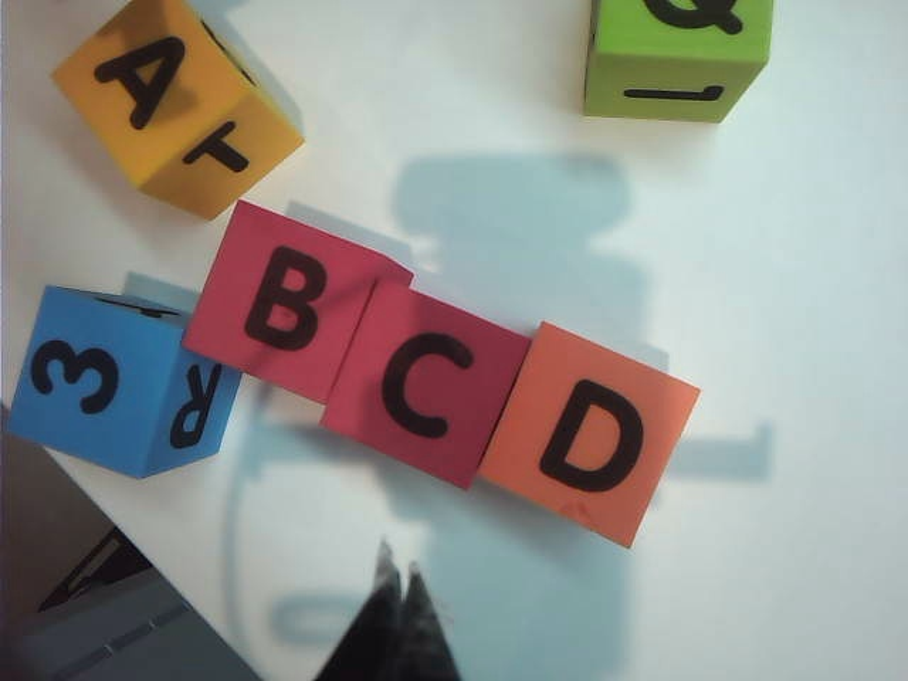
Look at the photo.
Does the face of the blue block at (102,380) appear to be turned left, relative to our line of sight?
Yes.
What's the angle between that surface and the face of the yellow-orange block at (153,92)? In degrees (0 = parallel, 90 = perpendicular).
2°.
